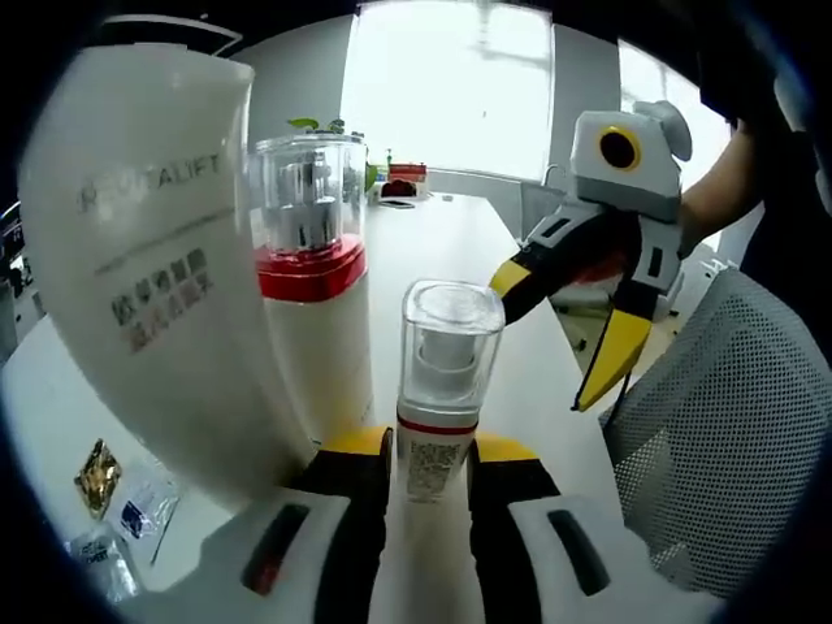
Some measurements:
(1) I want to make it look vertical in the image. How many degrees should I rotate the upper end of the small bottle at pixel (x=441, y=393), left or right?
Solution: Turn it left by 9 degrees
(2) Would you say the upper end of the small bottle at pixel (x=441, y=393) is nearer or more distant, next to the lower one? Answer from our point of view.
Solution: Nearer
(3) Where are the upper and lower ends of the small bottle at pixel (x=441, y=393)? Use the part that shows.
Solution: (x=457, y=282) and (x=421, y=502)
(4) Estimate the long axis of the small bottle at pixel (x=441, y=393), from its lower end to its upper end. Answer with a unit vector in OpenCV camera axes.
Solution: [0.06, -0.89, -0.46]
